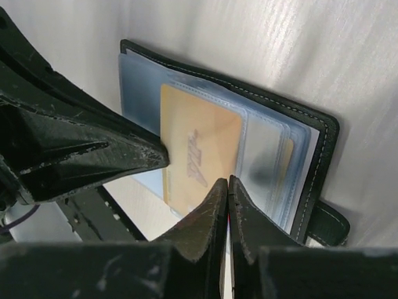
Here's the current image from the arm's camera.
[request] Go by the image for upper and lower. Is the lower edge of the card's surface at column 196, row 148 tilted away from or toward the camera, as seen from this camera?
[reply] away from the camera
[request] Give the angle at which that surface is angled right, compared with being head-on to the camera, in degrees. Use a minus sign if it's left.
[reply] -48
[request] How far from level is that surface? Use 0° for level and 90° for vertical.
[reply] 3 degrees
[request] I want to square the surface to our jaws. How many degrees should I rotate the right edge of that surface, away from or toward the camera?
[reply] turn it 39 degrees away from the camera
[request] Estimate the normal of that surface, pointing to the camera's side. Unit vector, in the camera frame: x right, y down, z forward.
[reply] [-0.71, 0.30, -0.64]
